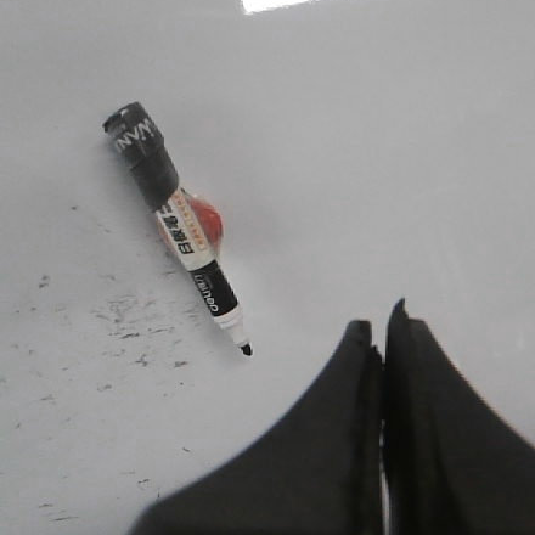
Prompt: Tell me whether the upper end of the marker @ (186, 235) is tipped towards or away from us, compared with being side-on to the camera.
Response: towards

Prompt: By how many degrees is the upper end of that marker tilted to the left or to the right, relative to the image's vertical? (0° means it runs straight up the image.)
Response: left by 28°

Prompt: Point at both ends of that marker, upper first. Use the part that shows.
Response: (118, 107) and (249, 355)

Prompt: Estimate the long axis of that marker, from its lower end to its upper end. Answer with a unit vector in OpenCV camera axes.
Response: (-0.39, -0.84, -0.38)

